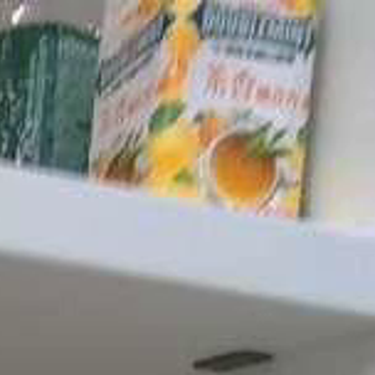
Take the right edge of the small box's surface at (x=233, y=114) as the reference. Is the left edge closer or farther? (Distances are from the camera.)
Closer
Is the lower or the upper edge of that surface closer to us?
The lower edge
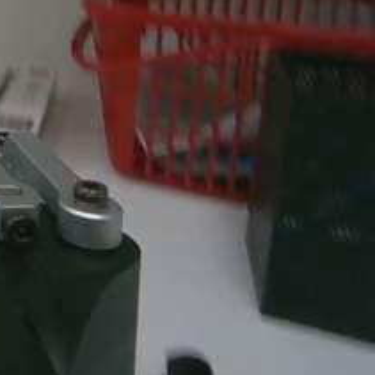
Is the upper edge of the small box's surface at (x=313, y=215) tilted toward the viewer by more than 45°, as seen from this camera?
No
